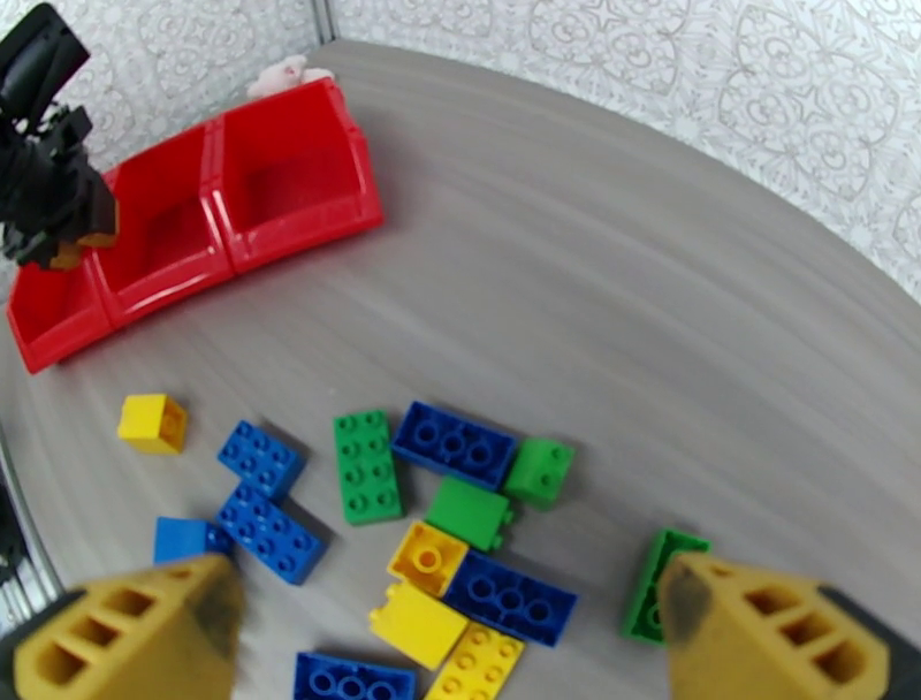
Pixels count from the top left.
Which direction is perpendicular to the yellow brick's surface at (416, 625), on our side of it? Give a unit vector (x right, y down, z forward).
x=-0.06, y=-0.52, z=-0.85

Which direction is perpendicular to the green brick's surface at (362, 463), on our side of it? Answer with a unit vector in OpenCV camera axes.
x=-0.03, y=-0.53, z=-0.85

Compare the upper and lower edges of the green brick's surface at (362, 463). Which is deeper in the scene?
Upper

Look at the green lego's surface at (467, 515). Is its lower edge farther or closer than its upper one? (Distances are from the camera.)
Closer

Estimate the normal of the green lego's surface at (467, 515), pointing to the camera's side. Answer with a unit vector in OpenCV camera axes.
x=-0.04, y=-0.53, z=-0.85

